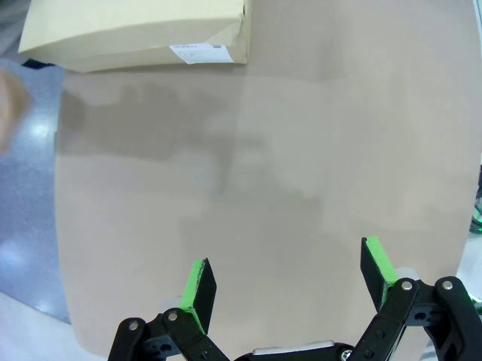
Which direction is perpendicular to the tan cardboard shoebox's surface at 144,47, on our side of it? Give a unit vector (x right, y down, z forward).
[-0.08, 0.99, 0.13]
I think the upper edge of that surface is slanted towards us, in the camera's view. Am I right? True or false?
true
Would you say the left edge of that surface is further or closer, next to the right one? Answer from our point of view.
further
